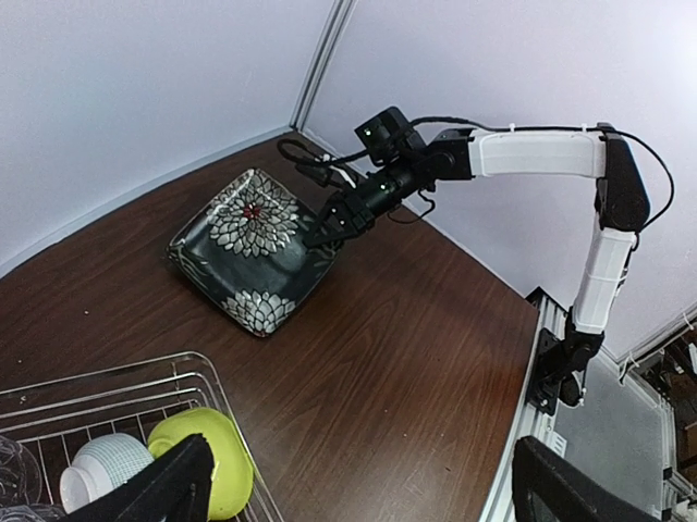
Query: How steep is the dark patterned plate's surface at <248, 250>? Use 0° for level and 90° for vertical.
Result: 17 deg.
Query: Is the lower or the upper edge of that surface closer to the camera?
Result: The lower edge.
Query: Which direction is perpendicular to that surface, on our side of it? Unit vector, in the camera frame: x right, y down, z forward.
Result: [0.42, -0.38, -0.82]
